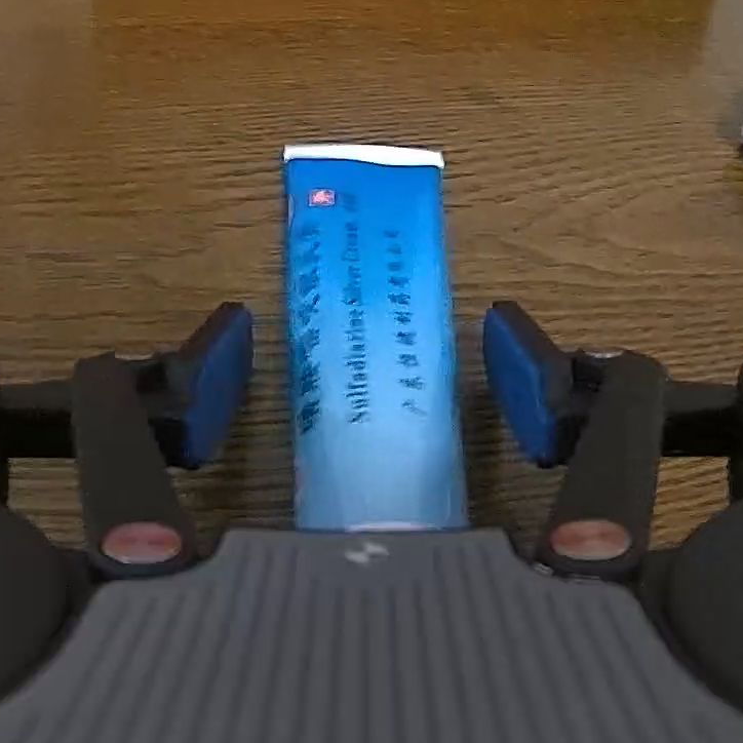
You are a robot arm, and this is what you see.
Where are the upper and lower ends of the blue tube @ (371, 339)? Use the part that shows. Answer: (362, 143) and (381, 533)
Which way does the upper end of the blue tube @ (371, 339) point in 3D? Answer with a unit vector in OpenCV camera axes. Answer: (-0.04, -0.82, 0.57)
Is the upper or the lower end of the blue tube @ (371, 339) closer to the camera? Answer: The lower end
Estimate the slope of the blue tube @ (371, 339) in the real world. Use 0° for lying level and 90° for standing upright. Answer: 0°
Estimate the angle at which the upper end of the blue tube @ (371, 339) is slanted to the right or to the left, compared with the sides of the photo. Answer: To the left by 3°
